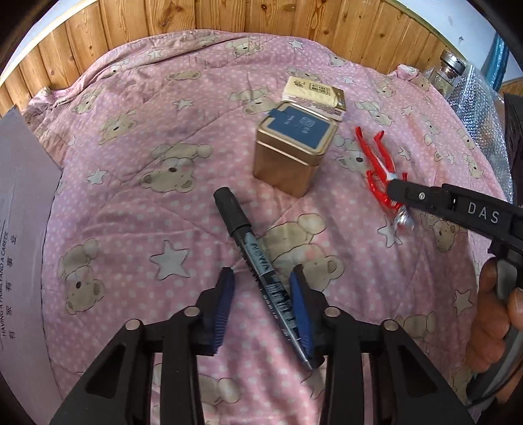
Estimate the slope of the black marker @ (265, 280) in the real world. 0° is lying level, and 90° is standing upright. 2 degrees
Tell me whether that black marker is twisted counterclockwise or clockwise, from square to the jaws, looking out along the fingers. counterclockwise
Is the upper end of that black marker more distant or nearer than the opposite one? more distant
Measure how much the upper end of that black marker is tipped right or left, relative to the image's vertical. left by 26 degrees
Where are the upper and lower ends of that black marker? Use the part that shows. (222, 187) and (312, 369)
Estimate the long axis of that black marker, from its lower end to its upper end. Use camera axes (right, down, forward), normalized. x=-0.43, y=-0.81, z=0.41
